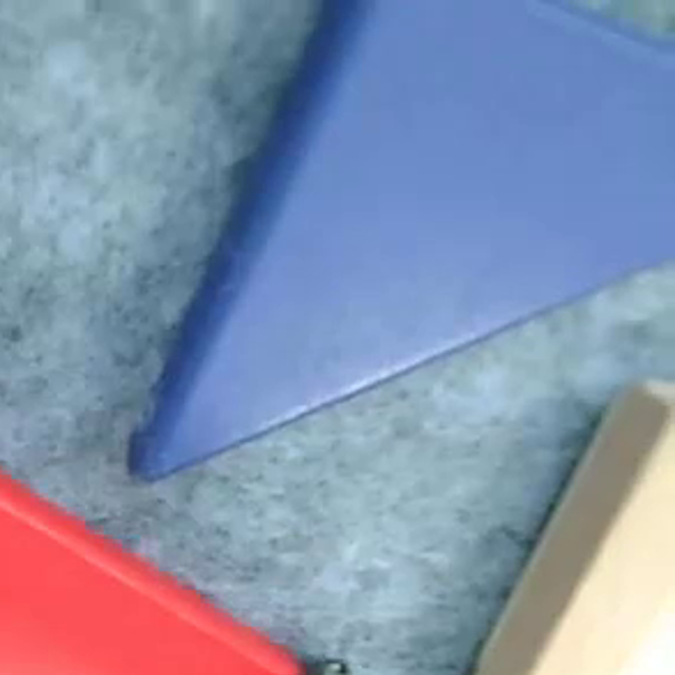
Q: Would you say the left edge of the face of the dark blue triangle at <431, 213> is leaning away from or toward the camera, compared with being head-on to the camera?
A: toward
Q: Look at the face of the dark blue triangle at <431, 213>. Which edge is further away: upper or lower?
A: lower
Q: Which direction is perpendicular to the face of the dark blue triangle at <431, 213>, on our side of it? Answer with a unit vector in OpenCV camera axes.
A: x=0.30, y=0.36, z=-0.88
